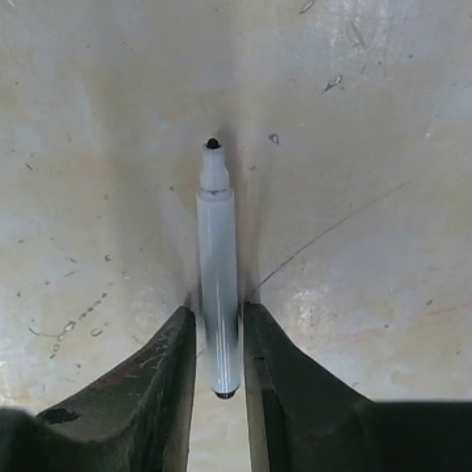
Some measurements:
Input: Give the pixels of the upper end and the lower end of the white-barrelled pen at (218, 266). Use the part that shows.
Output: (212, 138) and (224, 397)
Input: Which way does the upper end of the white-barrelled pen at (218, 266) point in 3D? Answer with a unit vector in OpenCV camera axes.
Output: [-0.02, -0.83, -0.56]
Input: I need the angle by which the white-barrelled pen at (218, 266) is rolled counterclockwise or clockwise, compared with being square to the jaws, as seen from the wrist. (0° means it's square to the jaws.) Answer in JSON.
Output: {"direction": "counterclockwise", "degrees": 2}
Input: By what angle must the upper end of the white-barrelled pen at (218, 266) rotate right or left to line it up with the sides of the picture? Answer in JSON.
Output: {"turn": "right", "degrees": 3}
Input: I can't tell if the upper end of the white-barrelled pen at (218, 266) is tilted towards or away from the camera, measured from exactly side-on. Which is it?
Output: Towards.
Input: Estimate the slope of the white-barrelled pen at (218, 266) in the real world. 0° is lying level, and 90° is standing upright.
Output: 1 deg.
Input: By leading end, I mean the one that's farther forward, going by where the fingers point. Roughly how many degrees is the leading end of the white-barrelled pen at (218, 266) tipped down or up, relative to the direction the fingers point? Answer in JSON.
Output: {"direction": "up", "degrees": 74}
